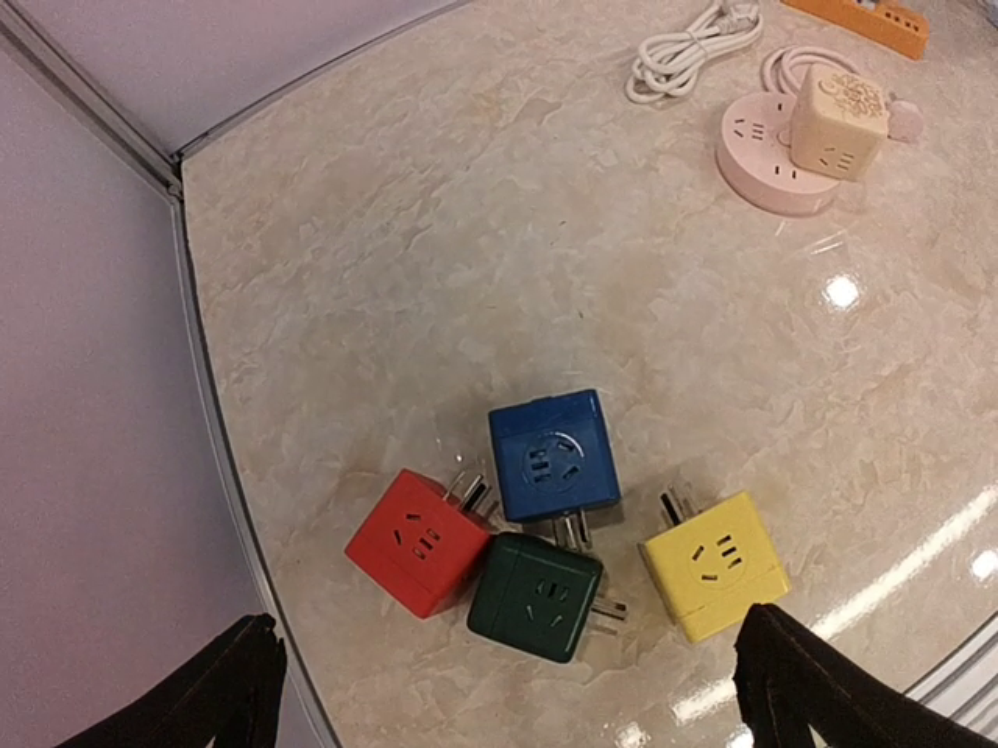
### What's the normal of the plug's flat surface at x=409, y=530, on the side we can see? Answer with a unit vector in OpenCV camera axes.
[-0.20, -0.30, -0.93]

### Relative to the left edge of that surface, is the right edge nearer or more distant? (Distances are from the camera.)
Nearer

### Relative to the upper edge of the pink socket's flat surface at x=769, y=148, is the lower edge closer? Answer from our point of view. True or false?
True

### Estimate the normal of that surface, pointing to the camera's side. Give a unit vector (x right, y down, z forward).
[-0.18, -0.28, -0.94]

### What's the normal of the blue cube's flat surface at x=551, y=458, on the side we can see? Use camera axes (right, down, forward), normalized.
[-0.20, -0.30, -0.93]

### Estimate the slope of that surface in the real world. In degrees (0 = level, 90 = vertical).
1°

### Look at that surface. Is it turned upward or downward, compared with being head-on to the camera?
Upward

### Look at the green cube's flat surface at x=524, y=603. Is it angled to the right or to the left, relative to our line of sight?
To the left

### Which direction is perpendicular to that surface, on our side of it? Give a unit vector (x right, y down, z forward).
[-0.18, -0.30, -0.94]

